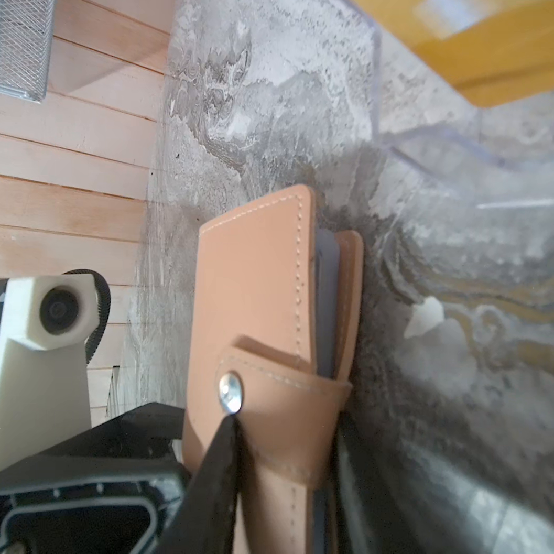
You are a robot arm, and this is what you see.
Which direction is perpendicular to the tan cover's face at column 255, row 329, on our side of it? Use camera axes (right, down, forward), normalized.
[-0.74, -0.17, -0.65]
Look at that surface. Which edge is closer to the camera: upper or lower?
lower
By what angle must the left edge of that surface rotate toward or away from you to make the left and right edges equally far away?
turn it toward me by 51°
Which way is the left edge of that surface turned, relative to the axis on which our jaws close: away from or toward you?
away
